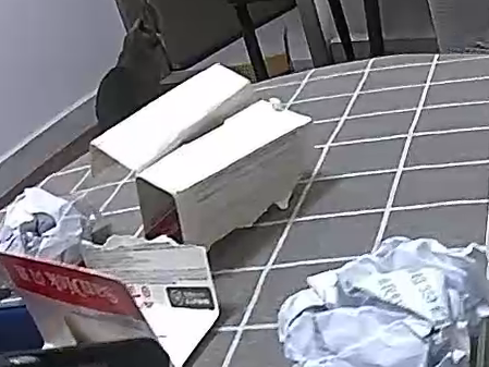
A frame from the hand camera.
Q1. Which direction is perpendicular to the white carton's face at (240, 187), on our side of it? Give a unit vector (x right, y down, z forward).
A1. (0.70, 0.29, -0.65)

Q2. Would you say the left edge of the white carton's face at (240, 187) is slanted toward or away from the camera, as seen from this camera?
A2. toward

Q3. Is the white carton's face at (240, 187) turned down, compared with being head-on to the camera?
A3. yes

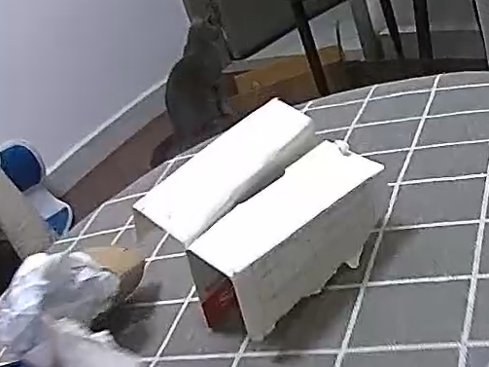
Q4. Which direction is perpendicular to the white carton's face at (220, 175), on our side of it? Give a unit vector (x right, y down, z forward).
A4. (0.00, -0.68, -0.74)

